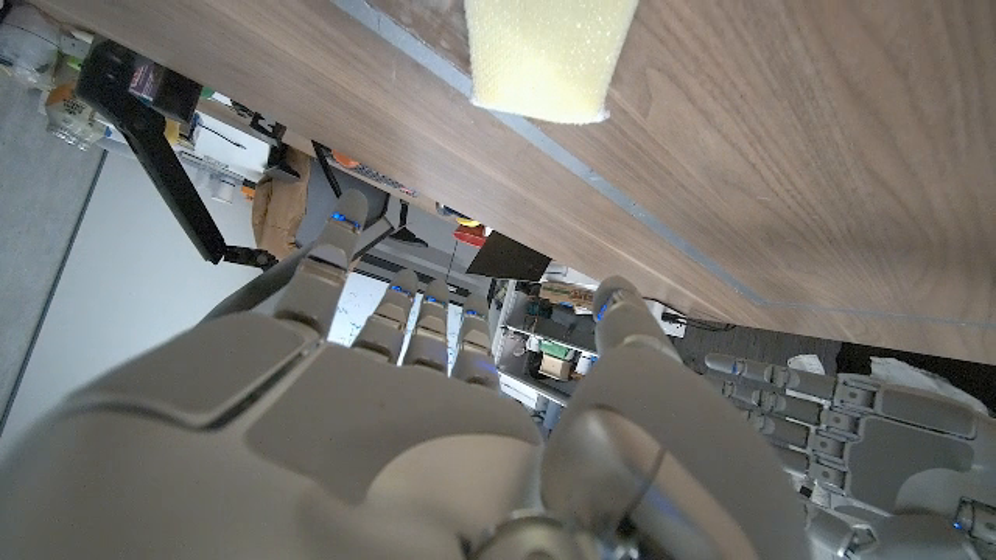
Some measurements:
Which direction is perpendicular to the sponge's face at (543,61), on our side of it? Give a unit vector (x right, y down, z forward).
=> (-0.24, 0.85, -0.47)
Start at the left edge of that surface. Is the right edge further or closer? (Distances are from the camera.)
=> Closer
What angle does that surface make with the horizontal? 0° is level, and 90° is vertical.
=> 21°
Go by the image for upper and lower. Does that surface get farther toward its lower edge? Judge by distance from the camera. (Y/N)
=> Y
